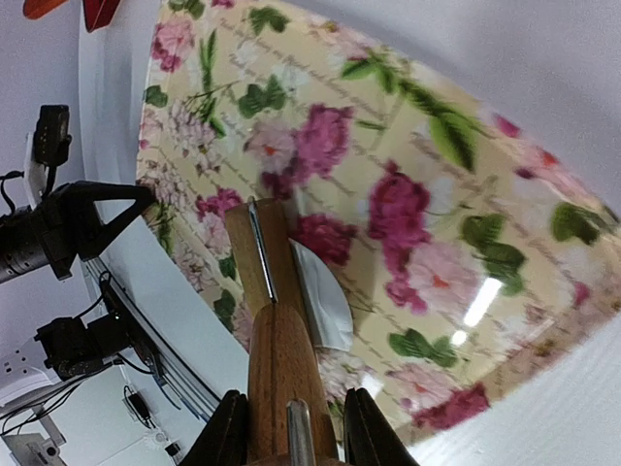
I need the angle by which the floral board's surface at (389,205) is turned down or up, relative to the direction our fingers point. up by 2 deg
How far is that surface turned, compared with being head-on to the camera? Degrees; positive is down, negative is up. 17
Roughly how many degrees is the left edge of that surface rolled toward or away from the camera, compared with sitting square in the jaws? away from the camera by 39 deg
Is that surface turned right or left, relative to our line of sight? left
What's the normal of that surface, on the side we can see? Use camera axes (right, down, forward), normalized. x=-0.61, y=0.33, z=-0.72
